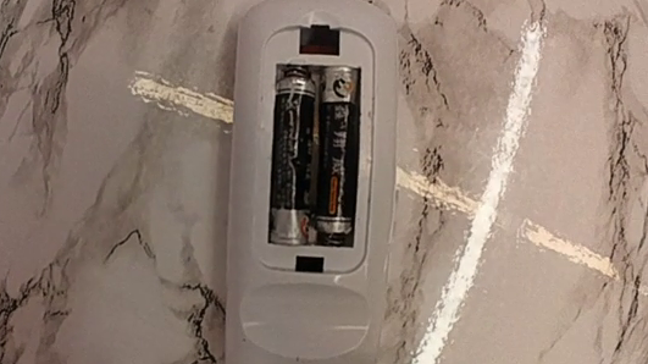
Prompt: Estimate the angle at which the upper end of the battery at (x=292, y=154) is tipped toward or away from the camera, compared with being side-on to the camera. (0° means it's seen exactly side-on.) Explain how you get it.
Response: Ends: upper (x=295, y=65); lower (x=289, y=244)
Axis, lower to upper (right, down, forward): [0.04, -1.00, 0.00]
Result: away from the camera by 3 deg

